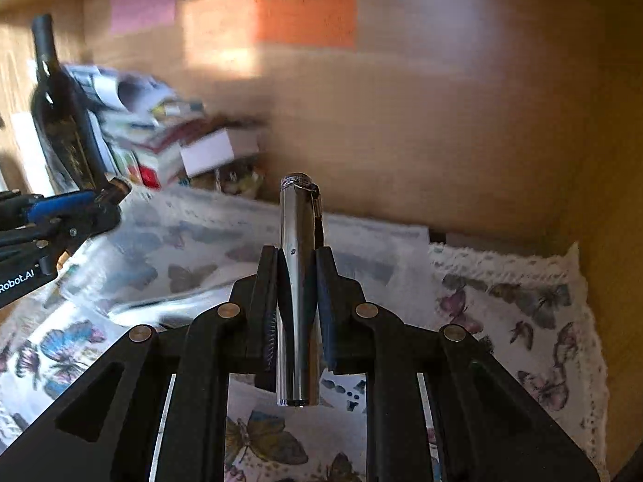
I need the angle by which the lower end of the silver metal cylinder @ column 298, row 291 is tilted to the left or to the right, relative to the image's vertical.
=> left by 1°
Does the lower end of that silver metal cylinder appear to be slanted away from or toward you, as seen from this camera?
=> toward
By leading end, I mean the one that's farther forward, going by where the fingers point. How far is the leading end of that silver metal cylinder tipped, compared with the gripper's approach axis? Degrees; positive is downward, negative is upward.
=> -38
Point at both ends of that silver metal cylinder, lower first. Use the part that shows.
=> column 297, row 406 and column 299, row 174
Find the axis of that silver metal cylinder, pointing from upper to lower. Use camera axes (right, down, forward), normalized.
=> x=0.04, y=0.89, z=-0.45
